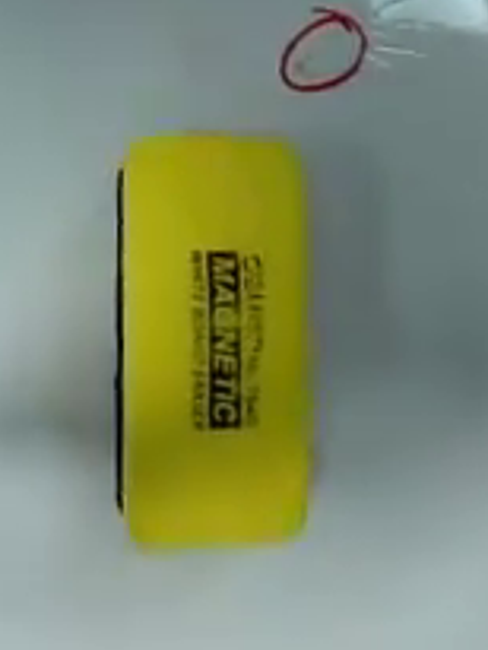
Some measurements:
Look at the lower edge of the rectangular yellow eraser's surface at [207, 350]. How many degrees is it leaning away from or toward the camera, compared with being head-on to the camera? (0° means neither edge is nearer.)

1 degree toward the camera

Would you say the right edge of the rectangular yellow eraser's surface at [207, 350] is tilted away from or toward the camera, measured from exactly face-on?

away from the camera

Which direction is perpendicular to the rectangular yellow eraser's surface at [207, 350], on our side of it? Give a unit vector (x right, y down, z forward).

x=0.24, y=-0.05, z=-0.97

